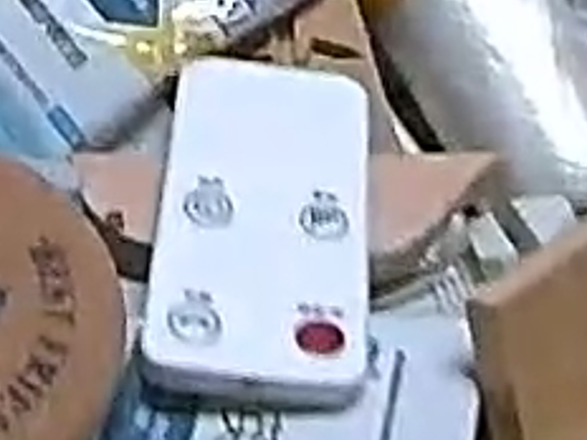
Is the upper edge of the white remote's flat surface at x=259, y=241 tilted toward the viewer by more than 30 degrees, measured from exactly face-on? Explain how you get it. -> Normal (right, down, forward): (0.17, -0.69, -0.71)
Result: nope
